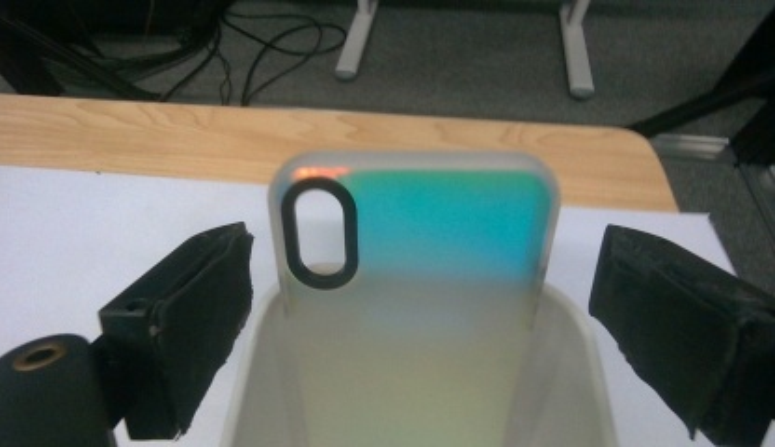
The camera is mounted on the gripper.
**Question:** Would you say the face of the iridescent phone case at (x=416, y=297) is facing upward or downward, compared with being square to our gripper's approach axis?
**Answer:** Down.

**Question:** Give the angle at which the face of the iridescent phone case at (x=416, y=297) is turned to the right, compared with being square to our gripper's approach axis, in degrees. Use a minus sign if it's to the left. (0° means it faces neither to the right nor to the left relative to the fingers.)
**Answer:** -1

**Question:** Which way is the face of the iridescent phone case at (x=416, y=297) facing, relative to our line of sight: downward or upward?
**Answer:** Down.

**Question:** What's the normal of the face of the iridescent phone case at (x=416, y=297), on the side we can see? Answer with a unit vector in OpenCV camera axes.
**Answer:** [0.01, 0.48, -0.88]

